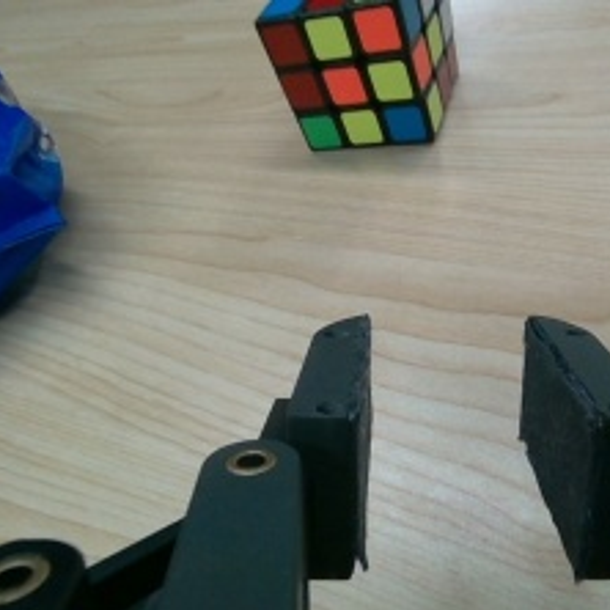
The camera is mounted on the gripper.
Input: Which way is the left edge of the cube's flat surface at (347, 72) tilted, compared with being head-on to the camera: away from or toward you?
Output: Away.
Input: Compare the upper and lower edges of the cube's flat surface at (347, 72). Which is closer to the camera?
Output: Upper.
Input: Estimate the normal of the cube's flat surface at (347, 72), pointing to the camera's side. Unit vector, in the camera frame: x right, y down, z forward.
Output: [-0.30, 0.79, -0.53]
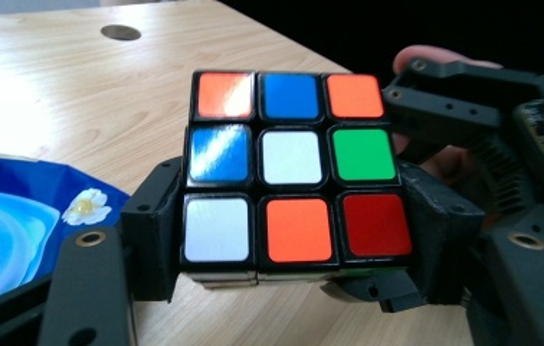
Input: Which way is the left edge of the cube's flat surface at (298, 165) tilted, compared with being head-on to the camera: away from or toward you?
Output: Toward.
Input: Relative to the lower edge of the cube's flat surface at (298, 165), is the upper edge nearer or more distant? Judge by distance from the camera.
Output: More distant.
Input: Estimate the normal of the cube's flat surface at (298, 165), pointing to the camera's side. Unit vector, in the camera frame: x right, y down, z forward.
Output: [0.08, -0.36, -0.93]
